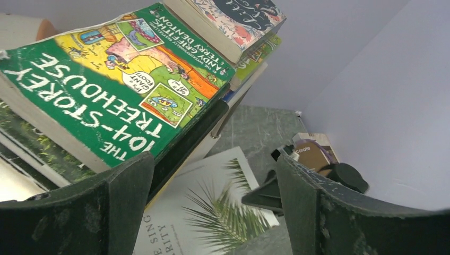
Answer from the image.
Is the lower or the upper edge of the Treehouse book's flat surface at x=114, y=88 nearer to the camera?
lower
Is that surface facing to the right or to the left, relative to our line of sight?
right
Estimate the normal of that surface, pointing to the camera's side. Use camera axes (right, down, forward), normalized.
x=0.49, y=-0.51, z=-0.71
